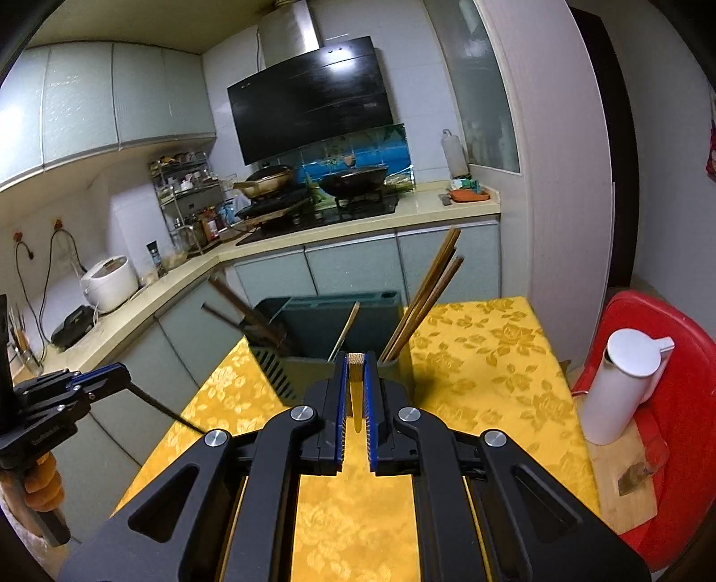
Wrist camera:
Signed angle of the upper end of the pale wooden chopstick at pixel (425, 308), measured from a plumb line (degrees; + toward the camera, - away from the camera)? 5
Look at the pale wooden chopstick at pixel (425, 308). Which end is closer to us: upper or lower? upper
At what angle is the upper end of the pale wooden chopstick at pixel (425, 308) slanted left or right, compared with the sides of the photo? right by 35 degrees
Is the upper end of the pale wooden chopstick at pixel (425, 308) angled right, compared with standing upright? yes
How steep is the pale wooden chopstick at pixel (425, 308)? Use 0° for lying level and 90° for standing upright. 53 degrees
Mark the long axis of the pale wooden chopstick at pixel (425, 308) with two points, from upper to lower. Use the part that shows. (461, 255) and (387, 360)
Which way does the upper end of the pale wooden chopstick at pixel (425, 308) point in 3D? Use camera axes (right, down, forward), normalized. [0.39, -0.75, -0.53]
